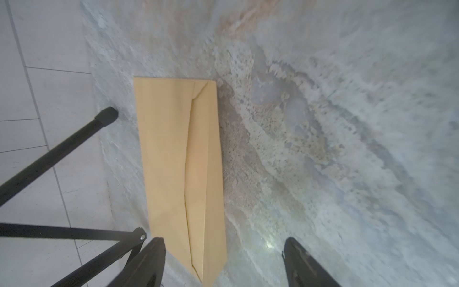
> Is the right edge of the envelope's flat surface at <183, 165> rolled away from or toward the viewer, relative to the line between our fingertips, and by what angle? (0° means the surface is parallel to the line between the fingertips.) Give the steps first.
Normal (right, down, forward): [-0.57, 0.17, -0.80]
Line between the fingertips: [1.00, 0.01, 0.04]
Result: toward the viewer by 37 degrees
